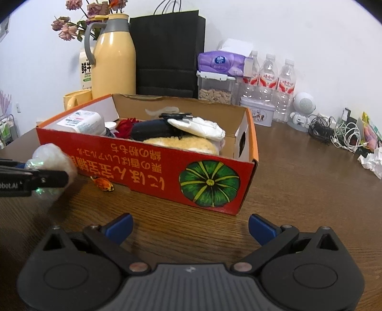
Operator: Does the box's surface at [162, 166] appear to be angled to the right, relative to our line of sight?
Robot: no
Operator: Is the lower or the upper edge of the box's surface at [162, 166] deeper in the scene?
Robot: lower
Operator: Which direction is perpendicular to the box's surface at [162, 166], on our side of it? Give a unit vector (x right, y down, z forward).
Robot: x=-0.25, y=0.50, z=-0.83
